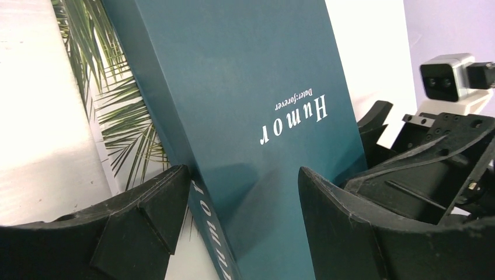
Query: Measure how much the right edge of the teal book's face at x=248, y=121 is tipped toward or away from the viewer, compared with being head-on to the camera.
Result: 38° away
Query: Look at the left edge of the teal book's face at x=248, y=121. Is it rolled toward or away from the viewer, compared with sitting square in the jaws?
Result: Toward
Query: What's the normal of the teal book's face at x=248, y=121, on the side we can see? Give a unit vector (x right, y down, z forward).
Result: [0.62, -0.01, -0.79]
